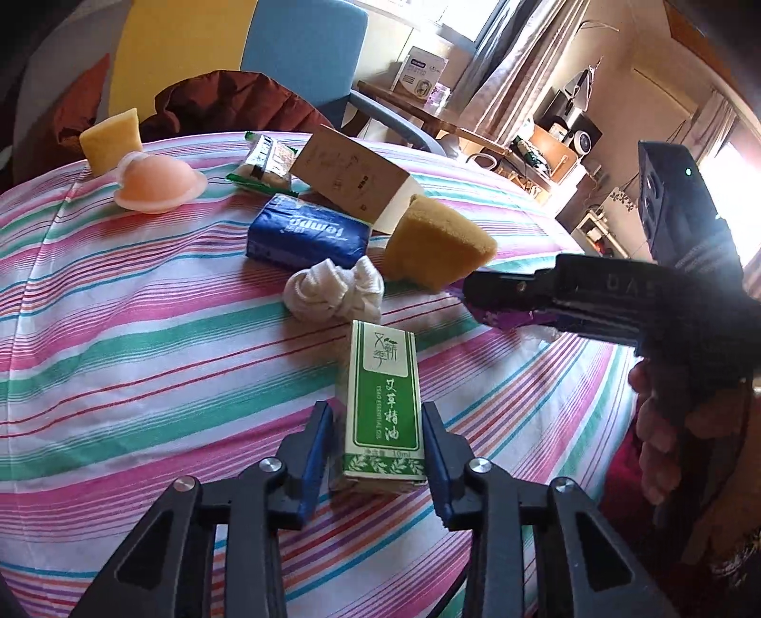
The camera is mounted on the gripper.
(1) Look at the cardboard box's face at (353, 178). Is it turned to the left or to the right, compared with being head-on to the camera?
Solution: To the left.
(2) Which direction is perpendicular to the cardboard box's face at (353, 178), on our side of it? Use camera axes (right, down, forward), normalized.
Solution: (-0.32, 0.15, -0.93)
